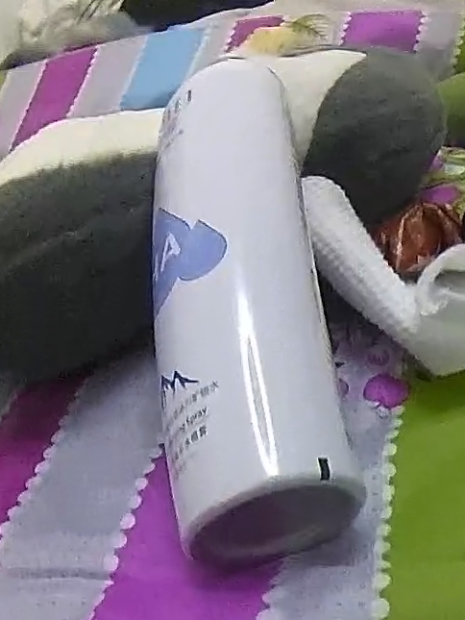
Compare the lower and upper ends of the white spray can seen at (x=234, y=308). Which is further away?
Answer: upper
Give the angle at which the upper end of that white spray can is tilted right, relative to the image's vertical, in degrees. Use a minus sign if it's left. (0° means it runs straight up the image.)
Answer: -6
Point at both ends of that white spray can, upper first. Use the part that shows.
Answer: (x=228, y=60) and (x=278, y=556)
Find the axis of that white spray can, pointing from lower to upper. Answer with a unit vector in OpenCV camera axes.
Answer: (-0.13, -0.77, 0.63)
